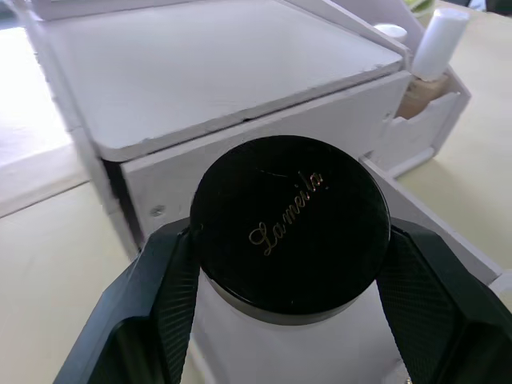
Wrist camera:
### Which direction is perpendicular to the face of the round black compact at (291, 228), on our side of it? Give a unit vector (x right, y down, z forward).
x=0.02, y=-0.41, z=-0.91

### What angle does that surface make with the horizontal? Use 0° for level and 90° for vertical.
20 degrees

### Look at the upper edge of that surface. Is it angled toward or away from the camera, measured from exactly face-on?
away

